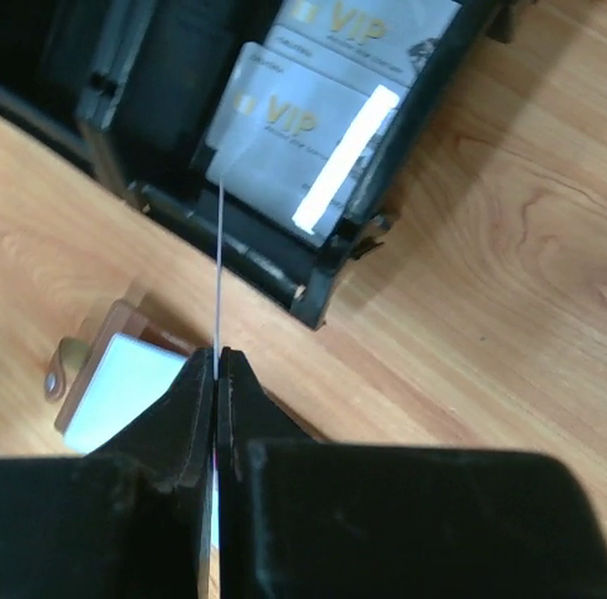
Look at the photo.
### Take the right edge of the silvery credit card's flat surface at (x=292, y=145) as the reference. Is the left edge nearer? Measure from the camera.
No.

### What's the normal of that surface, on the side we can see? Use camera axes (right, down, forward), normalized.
[-0.31, 0.21, -0.93]

